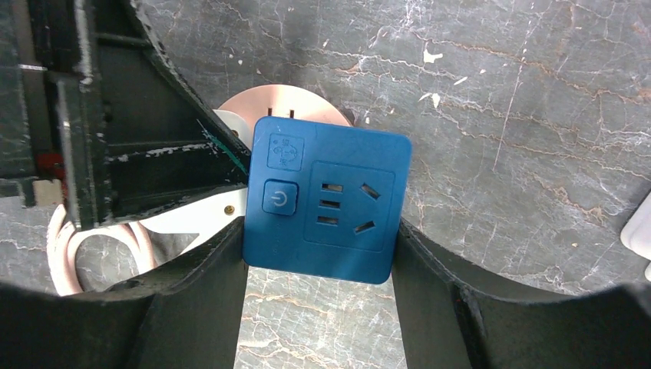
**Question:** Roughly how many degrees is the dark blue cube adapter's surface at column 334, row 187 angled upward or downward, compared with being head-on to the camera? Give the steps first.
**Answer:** Normal (right, down, forward): x=-0.04, y=0.14, z=-0.99
Result: 9° down

